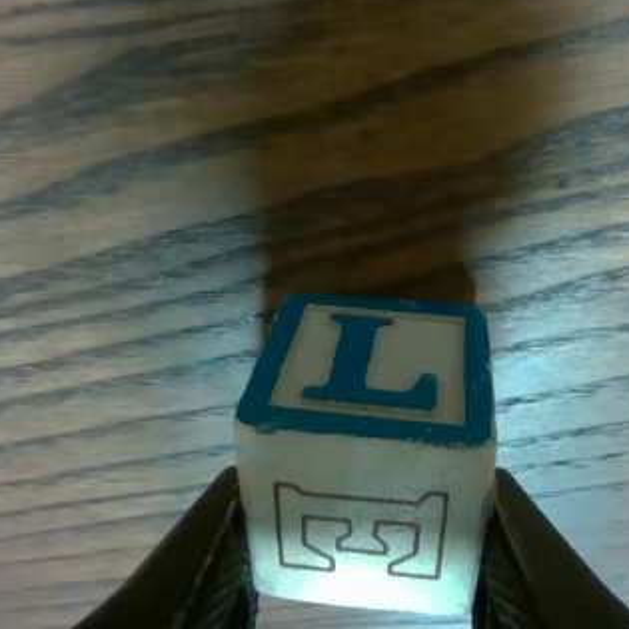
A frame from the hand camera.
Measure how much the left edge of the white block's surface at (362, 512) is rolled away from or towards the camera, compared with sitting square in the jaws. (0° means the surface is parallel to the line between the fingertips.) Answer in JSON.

{"direction": "away", "degrees": 8}

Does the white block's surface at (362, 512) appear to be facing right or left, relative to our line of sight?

Left

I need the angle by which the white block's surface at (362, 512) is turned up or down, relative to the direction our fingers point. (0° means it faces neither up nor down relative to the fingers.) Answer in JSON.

{"direction": "none", "degrees": 0}

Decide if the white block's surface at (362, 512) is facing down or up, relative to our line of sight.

Down

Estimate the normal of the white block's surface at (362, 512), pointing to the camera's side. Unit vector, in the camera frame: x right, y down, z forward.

[-0.20, 0.47, -0.86]

